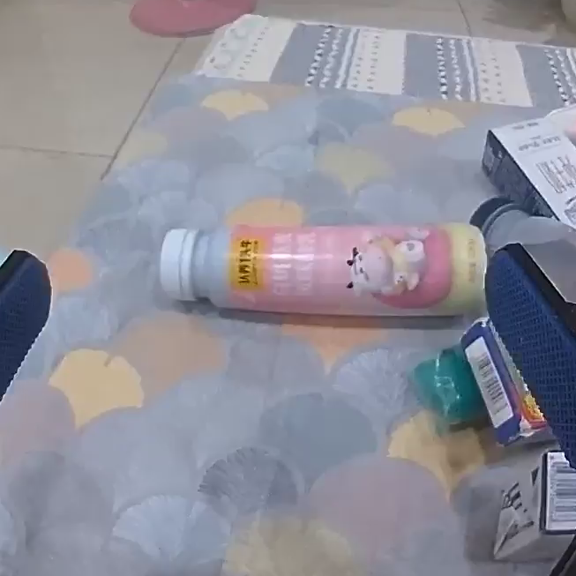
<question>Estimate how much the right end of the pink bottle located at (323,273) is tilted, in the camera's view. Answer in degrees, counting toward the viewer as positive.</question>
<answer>1</answer>
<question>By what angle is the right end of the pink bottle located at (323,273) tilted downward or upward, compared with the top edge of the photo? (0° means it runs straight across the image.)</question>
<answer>0 deg</answer>
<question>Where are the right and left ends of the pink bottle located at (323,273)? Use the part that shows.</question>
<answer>(486,268) and (159,266)</answer>
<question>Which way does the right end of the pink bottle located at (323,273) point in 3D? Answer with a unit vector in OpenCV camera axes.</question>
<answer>x=1.00, y=0.02, z=-0.08</answer>
